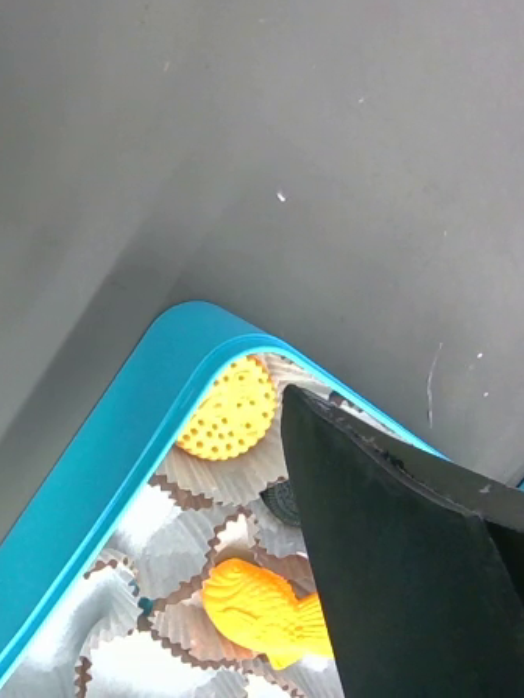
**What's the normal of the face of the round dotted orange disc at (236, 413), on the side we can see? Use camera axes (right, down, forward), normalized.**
[0.46, 0.27, -0.85]

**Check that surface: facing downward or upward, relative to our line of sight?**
Down

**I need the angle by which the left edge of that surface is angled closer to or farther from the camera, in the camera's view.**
Closer by 27°

